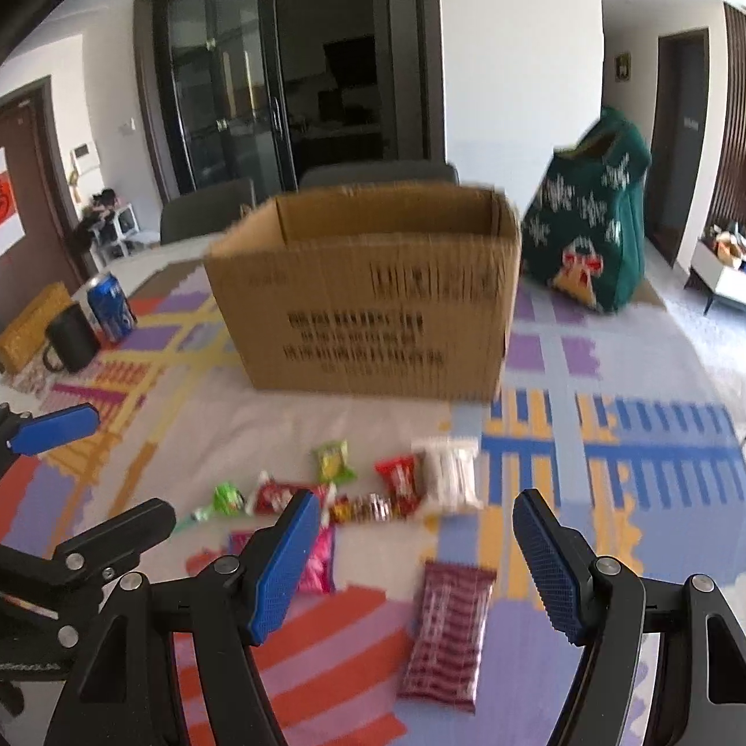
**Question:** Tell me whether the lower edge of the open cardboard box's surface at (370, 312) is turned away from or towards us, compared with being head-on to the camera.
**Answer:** Away.

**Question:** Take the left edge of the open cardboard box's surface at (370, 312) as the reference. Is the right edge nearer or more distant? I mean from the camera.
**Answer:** Nearer.

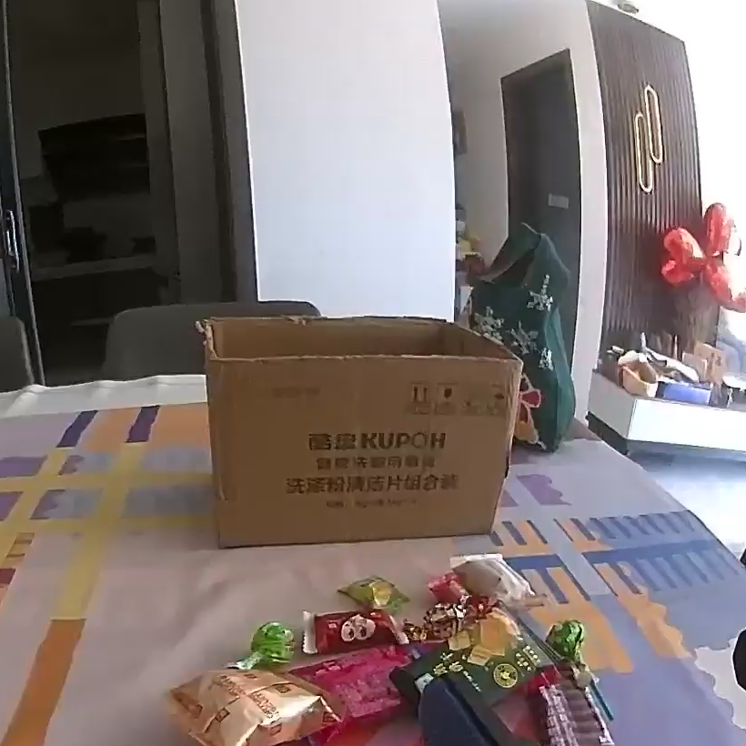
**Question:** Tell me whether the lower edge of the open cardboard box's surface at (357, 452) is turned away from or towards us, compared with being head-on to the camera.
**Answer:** Away.

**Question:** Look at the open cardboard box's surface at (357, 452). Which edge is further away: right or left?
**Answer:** Right.

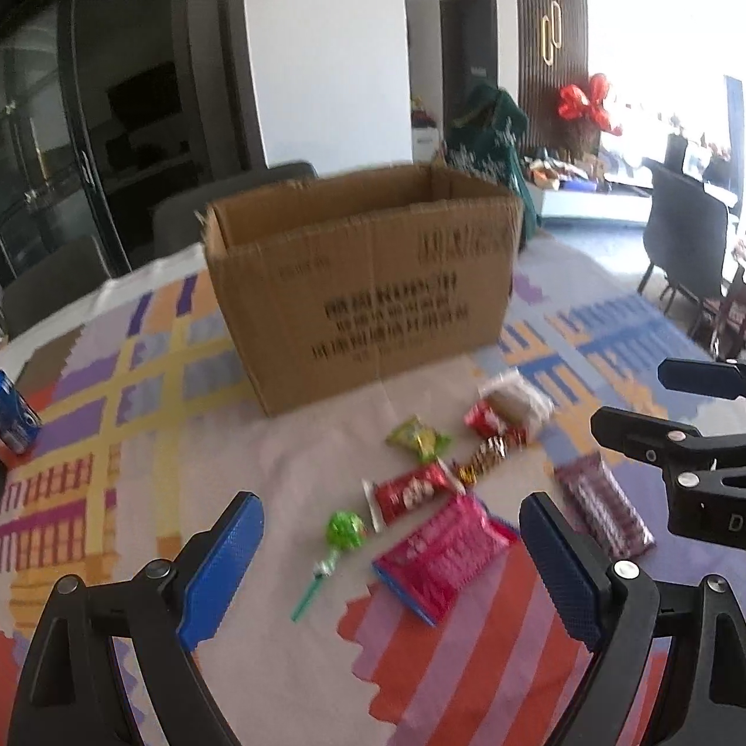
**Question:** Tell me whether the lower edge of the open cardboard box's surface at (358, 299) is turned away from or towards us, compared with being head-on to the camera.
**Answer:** Away.

